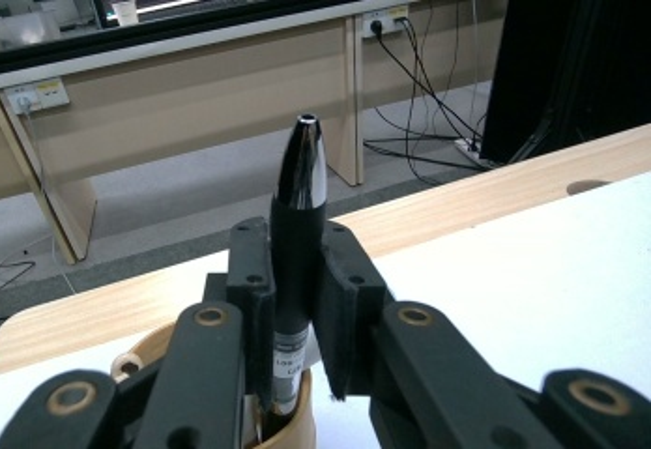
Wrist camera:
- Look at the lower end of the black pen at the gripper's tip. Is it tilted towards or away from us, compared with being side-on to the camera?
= Away.
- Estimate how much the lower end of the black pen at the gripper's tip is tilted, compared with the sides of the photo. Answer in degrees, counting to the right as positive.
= -5
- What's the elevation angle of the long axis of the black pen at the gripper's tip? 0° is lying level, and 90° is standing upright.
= 75 degrees.
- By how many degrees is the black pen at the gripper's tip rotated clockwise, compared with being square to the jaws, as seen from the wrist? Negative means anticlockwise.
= 2
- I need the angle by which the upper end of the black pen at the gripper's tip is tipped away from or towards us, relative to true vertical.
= Away by 10 degrees.
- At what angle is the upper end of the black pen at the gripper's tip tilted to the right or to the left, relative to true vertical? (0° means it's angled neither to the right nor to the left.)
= Right by 11 degrees.
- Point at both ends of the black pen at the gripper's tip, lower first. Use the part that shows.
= (284, 417) and (308, 114)
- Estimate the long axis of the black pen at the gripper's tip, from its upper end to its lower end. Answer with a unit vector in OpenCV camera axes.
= (-0.10, 0.93, 0.37)
